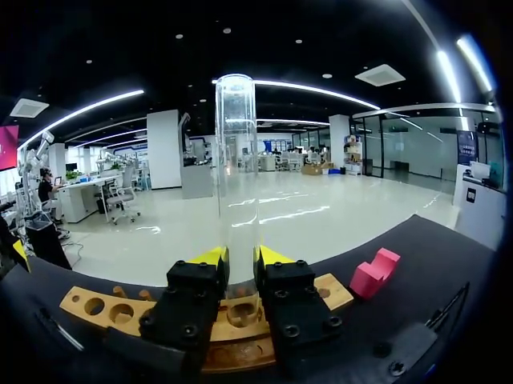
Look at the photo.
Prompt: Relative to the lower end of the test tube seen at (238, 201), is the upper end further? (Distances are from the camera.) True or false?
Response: False

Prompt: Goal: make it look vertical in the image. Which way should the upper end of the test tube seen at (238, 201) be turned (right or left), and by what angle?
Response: Turn it right by 2°

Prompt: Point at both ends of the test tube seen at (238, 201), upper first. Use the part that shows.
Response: (235, 74) and (245, 326)

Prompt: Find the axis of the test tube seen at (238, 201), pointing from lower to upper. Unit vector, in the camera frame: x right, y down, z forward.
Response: [-0.03, -1.00, -0.08]

